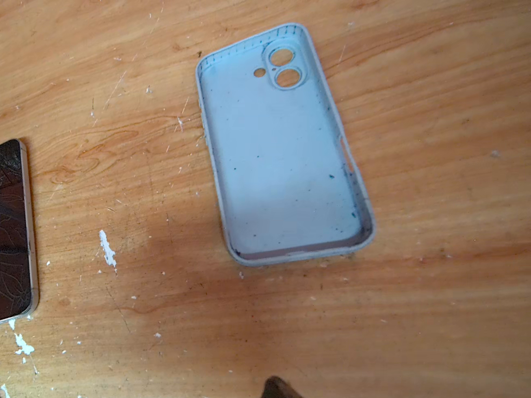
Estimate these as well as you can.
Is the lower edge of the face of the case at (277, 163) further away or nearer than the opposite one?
Nearer.
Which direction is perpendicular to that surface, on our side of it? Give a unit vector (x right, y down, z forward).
x=0.10, y=-0.38, z=-0.92
